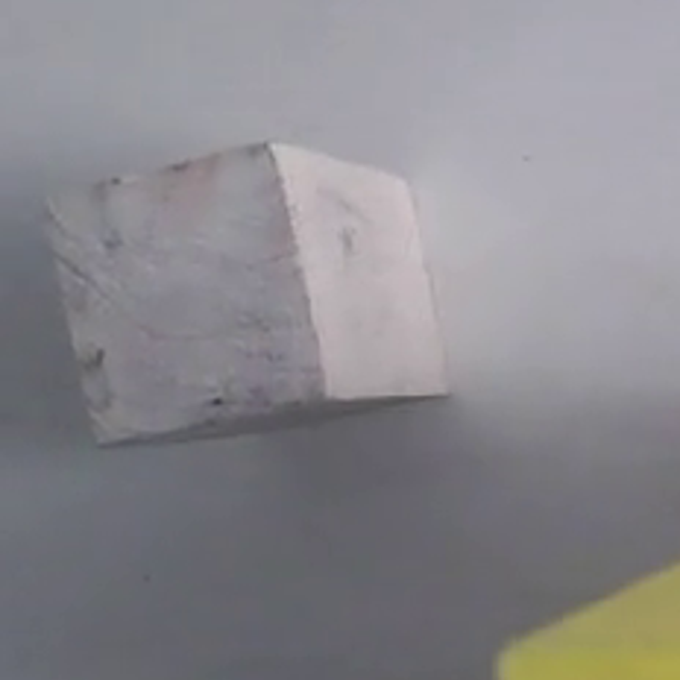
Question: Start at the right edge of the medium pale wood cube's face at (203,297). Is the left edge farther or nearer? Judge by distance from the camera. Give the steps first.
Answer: Normal (right, down, forward): (-0.51, 0.01, -0.86)
Result: Farther.

